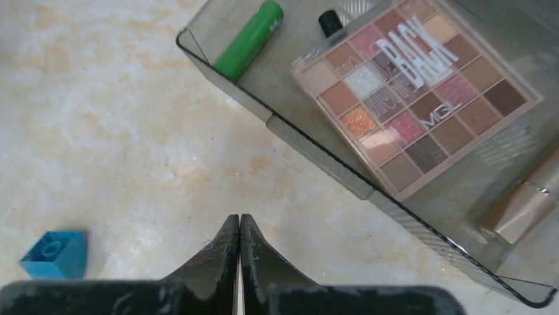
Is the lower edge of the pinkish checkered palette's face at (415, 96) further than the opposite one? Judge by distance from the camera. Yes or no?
No

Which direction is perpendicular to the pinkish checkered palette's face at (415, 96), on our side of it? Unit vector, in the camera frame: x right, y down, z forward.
[-0.03, -0.22, -0.97]

